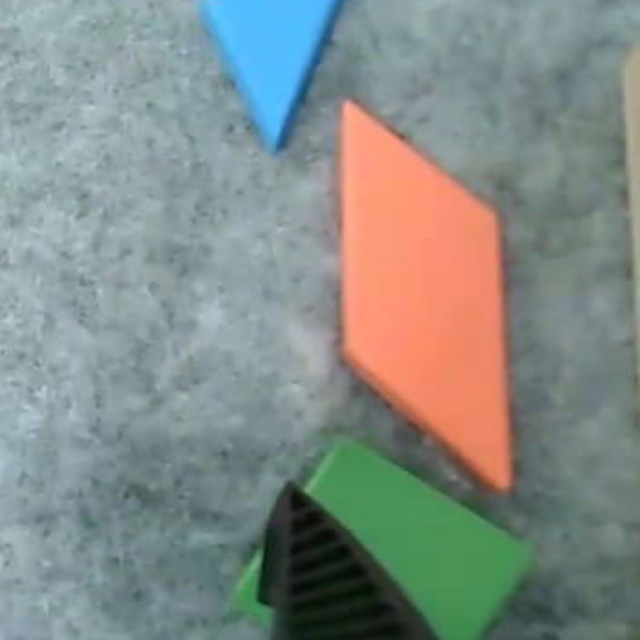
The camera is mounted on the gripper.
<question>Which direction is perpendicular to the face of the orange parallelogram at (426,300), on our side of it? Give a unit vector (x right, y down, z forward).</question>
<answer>(0.07, -0.27, -0.96)</answer>
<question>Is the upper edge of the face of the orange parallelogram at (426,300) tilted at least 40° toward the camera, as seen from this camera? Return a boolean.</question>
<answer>False</answer>
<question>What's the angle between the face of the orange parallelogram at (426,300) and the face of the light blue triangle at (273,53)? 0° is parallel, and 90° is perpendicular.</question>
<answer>0°.</answer>
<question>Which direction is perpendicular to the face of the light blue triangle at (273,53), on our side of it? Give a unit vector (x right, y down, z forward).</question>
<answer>(0.07, -0.26, -0.96)</answer>
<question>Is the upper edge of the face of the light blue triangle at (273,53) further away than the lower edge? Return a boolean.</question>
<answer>True</answer>
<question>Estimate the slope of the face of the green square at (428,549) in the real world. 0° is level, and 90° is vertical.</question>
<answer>1°.</answer>
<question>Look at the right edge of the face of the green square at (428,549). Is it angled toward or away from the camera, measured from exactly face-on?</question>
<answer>Away.</answer>
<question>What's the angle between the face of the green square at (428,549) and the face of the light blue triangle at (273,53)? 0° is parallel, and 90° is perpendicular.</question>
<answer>2°.</answer>
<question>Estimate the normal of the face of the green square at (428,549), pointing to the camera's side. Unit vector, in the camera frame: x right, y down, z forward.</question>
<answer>(0.09, -0.25, -0.96)</answer>
